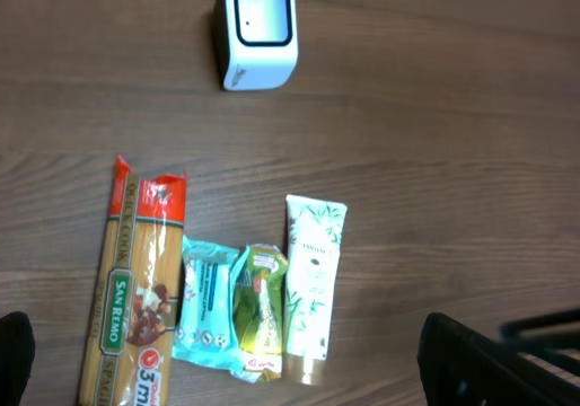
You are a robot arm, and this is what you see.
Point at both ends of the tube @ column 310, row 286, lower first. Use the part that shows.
column 302, row 383 and column 316, row 196

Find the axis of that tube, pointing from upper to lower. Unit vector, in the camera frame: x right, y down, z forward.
(-0.09, 0.89, -0.44)

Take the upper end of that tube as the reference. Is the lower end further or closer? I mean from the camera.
Closer.

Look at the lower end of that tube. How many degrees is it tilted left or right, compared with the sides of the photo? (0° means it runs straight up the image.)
Left by 4°.

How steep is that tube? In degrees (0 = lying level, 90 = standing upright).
8°.

